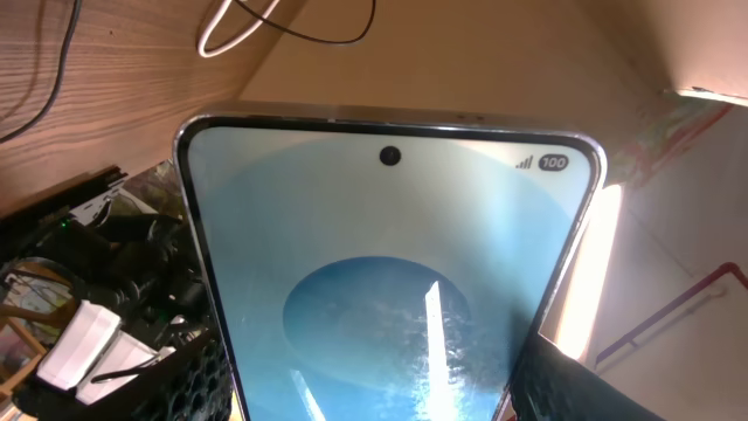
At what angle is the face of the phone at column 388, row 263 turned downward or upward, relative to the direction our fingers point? 4 degrees down
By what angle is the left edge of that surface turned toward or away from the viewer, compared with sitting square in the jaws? 1 degree away
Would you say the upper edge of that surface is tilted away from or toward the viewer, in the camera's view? toward
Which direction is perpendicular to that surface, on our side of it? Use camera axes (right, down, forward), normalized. (-0.03, 0.50, -0.86)
